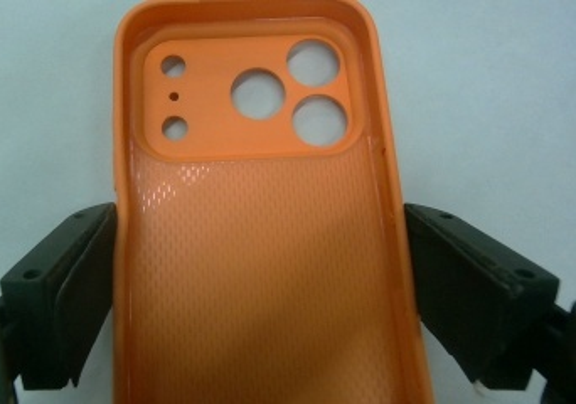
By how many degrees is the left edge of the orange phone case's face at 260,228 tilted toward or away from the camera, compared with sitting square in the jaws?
0°.
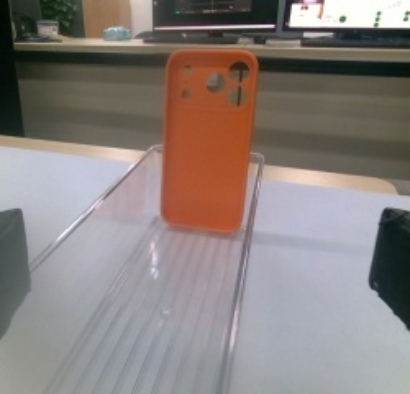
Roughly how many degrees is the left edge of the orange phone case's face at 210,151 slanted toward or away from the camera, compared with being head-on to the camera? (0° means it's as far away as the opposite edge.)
7° away.
